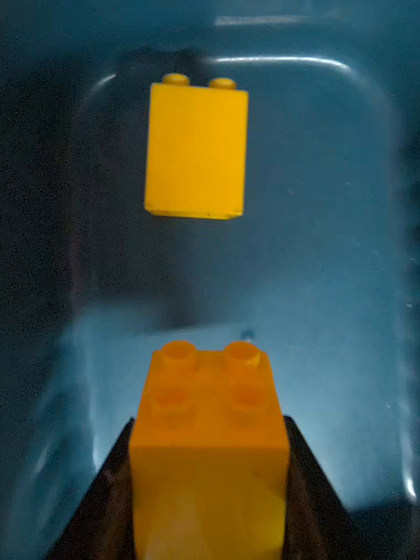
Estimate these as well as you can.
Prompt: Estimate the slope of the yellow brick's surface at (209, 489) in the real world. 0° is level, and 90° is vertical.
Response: 9°

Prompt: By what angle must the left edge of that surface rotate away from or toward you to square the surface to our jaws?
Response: 0°

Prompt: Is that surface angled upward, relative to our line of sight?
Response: No

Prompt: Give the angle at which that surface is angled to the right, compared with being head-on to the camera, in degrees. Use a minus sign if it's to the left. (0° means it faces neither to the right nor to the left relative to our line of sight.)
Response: 1

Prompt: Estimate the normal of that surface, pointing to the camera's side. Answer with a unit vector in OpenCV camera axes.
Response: (0.01, 0.28, -0.96)

